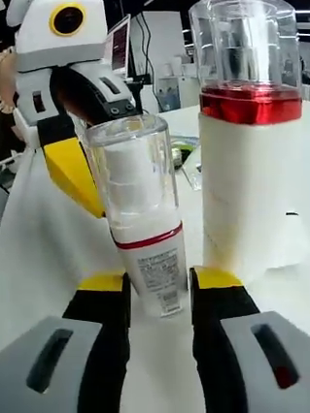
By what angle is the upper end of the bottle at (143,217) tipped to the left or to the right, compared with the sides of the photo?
12° left

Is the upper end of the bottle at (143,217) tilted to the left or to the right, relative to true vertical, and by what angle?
1° right

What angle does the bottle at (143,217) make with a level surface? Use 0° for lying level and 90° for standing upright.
84°

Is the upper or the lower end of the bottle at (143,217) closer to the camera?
upper

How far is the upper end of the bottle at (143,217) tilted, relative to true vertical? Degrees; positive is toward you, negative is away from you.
-6

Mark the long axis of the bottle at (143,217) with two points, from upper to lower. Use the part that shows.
(124,118) and (167,315)

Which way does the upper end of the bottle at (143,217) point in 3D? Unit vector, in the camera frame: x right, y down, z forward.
[-0.15, -0.85, -0.51]

